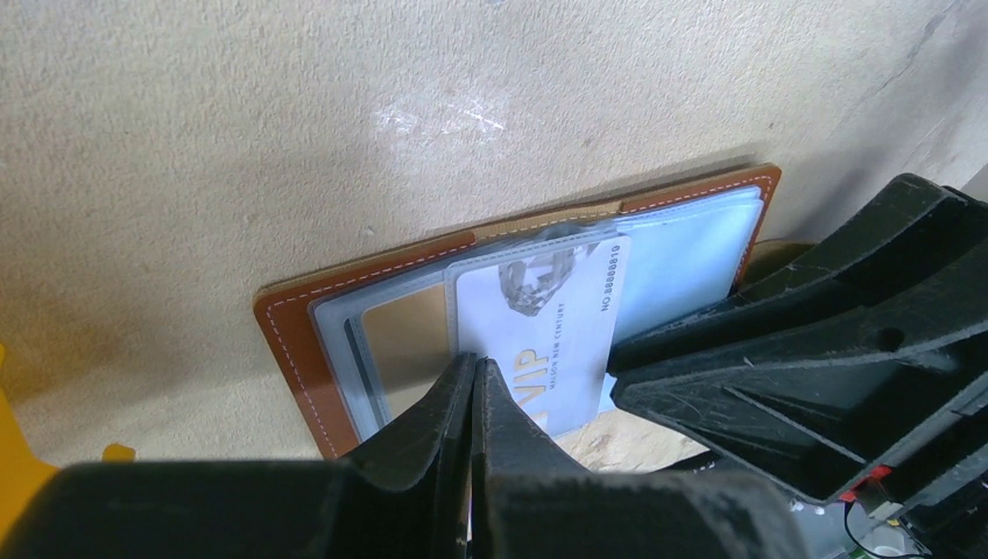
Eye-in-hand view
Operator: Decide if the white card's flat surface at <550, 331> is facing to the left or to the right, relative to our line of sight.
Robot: to the right
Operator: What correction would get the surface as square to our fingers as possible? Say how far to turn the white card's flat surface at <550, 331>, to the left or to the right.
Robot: turn it to the left by 21 degrees
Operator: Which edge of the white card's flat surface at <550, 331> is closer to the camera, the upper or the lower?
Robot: the upper edge
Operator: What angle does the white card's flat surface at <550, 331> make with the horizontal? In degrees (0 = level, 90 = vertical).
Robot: 3 degrees
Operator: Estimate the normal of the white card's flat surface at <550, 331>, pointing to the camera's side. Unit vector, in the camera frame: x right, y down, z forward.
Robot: x=0.35, y=0.55, z=-0.76
